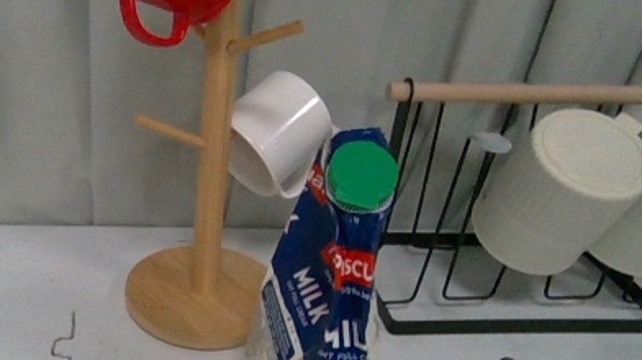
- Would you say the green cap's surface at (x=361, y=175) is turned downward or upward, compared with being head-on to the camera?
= Upward
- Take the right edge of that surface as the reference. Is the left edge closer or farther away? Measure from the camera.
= Closer
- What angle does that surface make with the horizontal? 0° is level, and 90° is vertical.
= 32 degrees
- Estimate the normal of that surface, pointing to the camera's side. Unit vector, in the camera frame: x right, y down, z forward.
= (0.16, -0.50, -0.85)
